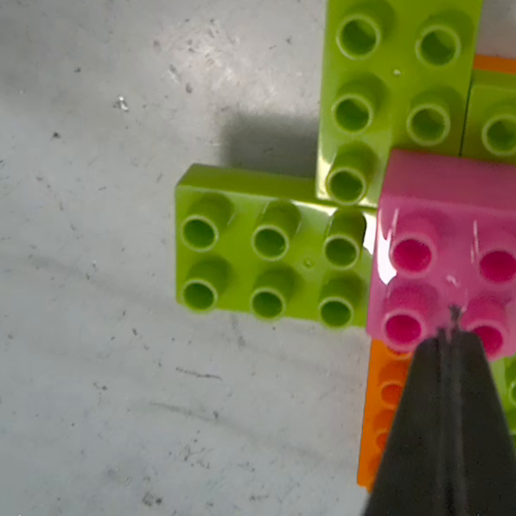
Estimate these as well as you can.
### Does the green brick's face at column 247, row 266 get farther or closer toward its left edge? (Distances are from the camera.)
Farther.

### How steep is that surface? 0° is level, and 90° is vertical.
1 degree.

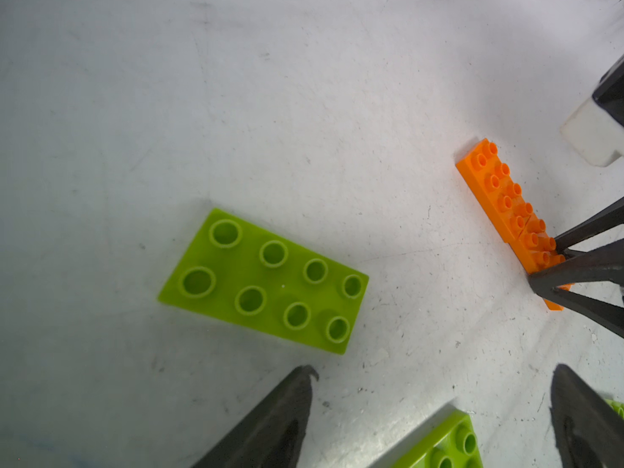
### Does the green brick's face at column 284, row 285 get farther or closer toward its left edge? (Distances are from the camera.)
Closer.

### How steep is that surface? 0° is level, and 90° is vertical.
2 degrees.

